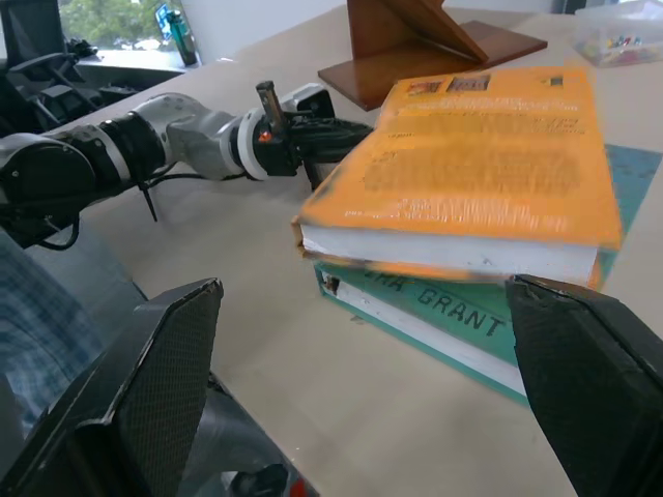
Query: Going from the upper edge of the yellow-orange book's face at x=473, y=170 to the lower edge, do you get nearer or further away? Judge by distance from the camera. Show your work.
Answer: Normal (right, down, forward): [-0.23, -0.73, -0.64]
Result: nearer
